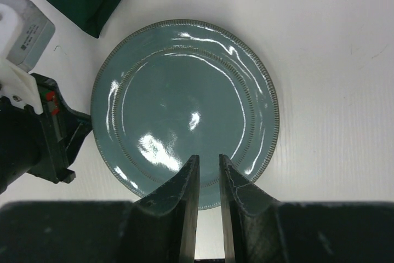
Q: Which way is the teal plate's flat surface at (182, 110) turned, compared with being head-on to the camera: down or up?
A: down
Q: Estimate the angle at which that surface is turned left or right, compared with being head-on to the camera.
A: left by 14 deg
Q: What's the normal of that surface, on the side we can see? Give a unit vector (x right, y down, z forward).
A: (-0.18, 0.22, -0.96)
